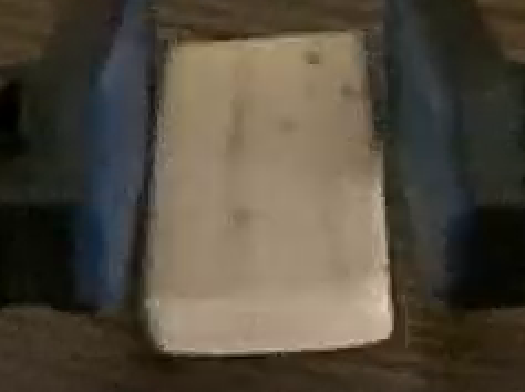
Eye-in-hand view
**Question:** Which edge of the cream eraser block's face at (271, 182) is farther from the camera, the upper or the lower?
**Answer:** upper

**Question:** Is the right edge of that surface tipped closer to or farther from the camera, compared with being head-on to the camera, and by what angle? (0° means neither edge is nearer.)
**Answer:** closer by 6 degrees

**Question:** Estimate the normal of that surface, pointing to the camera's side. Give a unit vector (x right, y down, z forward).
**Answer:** x=-0.09, y=-0.52, z=-0.85

